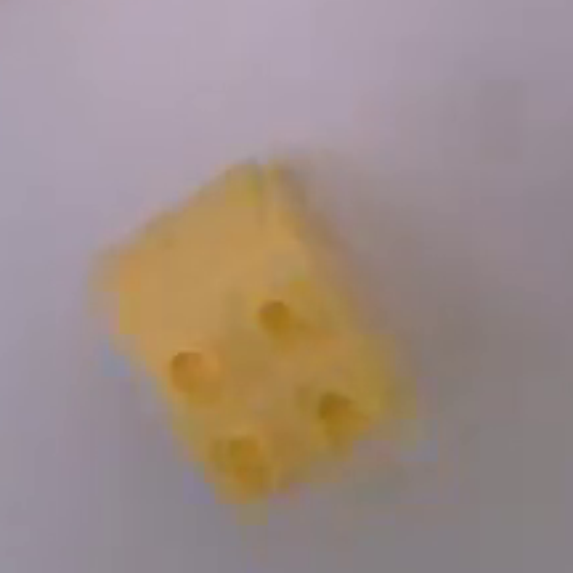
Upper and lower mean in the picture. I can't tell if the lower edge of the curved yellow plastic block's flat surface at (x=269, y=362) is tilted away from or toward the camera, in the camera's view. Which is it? Away
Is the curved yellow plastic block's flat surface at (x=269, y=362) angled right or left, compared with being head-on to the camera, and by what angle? Left by 5 degrees
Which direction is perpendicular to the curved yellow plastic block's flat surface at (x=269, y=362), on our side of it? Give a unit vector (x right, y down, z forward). x=-0.06, y=0.17, z=-0.98
